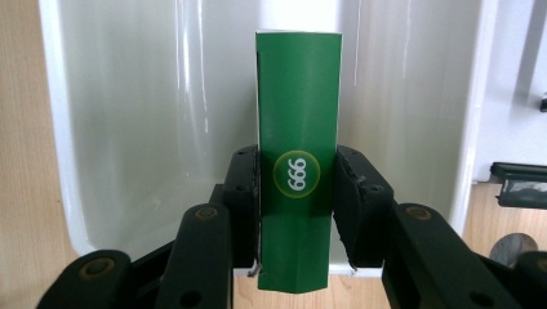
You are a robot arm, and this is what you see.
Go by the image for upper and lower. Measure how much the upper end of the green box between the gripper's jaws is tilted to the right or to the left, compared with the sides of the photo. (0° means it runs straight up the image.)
Right by 2 deg.

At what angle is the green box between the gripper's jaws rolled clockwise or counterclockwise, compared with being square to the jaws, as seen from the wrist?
0 deg.

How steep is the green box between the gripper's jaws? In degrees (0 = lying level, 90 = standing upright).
2 deg.

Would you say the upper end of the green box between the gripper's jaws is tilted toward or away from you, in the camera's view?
Toward.

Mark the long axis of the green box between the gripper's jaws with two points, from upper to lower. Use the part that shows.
299,32 and 291,292

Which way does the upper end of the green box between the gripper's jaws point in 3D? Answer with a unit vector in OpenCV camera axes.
(0.01, -0.98, -0.22)

